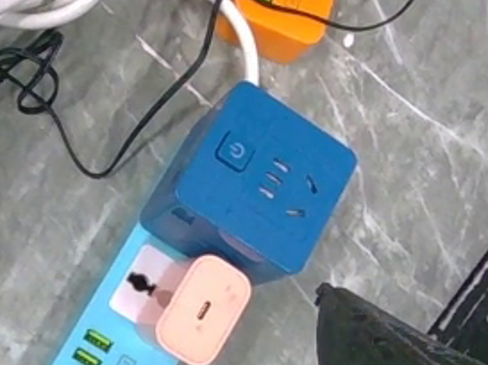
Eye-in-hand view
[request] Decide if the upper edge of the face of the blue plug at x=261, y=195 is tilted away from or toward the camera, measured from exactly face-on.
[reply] away
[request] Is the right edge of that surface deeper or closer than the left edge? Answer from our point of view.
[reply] deeper
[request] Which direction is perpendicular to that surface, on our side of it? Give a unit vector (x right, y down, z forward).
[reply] x=0.35, y=-0.21, z=-0.91
